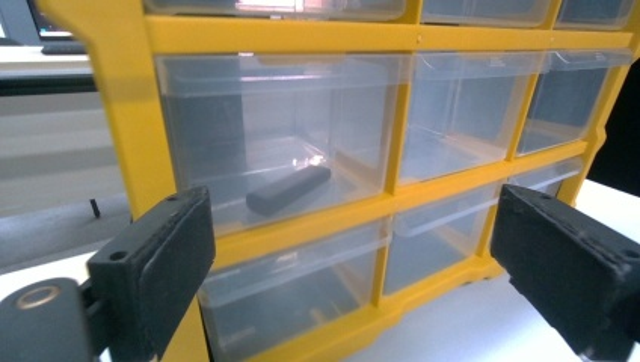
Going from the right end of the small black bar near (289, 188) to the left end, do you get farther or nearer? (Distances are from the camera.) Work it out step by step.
Ends: left (249, 209); right (329, 169)
Axis, right to left (right, down, forward): [-0.84, 0.43, -0.34]
Result: nearer
